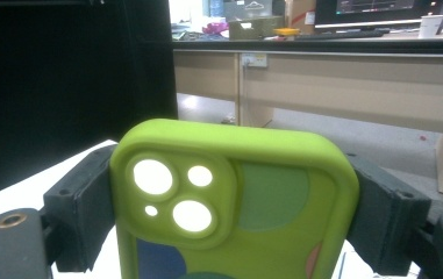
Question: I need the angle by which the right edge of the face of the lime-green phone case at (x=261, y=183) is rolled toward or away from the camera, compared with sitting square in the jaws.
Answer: 7° toward.

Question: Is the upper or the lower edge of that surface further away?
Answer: Lower.

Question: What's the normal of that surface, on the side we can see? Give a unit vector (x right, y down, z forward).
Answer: x=-0.03, y=0.29, z=-0.96

